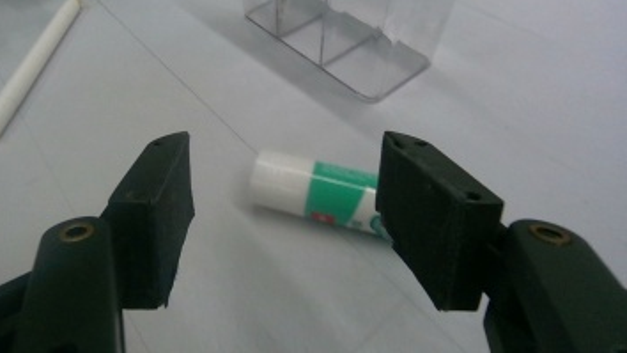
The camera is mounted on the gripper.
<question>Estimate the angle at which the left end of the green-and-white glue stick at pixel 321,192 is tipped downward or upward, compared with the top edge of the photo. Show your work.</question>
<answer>Ends: left 252,175; right 395,209
Result: 13° upward</answer>
